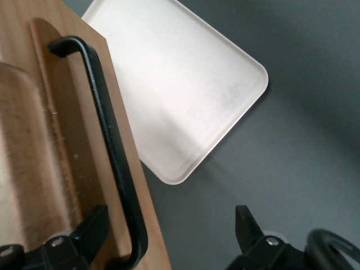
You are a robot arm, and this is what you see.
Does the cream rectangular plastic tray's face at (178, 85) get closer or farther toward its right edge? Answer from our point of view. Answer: closer
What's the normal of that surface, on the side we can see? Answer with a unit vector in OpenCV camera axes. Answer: (-0.23, -0.01, -0.97)
